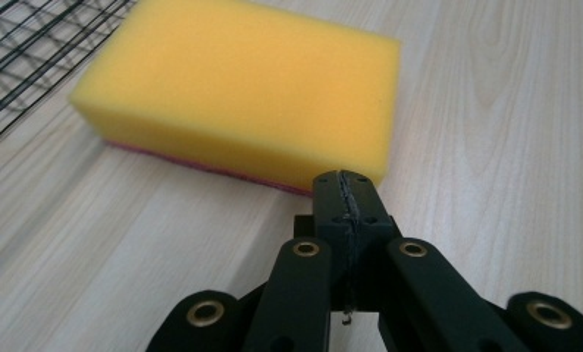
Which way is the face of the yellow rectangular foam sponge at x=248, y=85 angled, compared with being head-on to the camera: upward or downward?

Up

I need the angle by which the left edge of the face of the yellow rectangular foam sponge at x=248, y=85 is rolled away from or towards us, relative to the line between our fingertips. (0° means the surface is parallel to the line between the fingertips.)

8° towards

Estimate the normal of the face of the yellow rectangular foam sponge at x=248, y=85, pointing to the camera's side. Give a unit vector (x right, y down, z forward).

x=0.09, y=-0.43, z=-0.90

